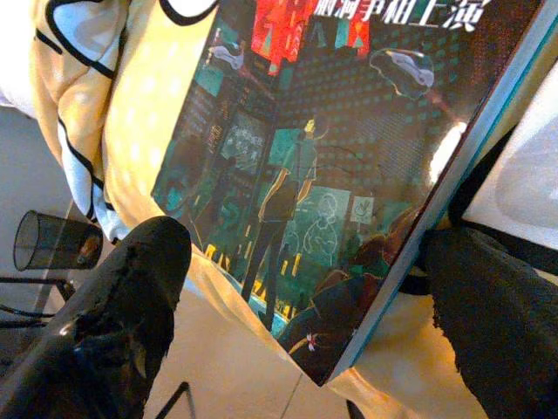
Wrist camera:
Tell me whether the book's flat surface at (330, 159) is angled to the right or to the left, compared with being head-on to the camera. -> left
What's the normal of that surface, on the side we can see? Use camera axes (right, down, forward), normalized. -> [-0.72, -0.05, -0.70]
